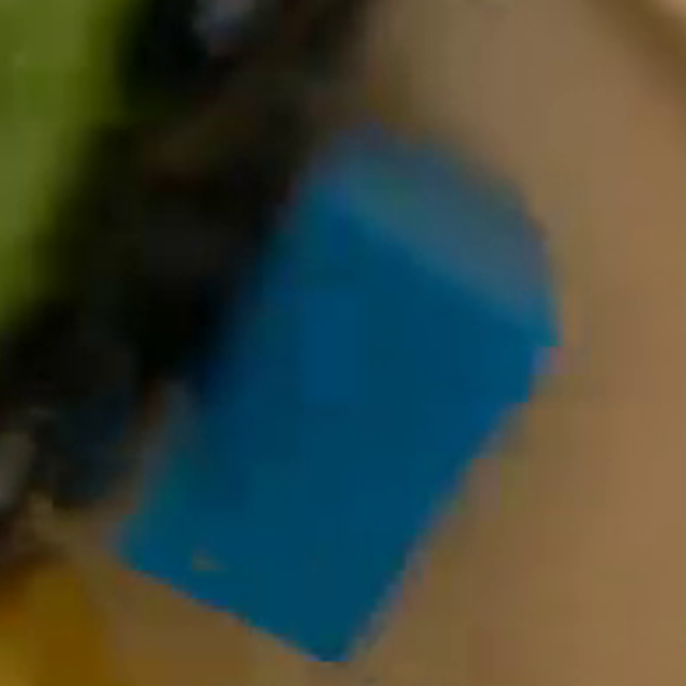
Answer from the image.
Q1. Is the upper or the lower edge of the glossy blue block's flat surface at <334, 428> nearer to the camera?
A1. the upper edge

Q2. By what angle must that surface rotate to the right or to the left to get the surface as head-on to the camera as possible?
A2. turn it 14 deg to the right

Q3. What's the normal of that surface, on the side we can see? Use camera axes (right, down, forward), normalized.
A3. x=-0.22, y=0.28, z=-0.94

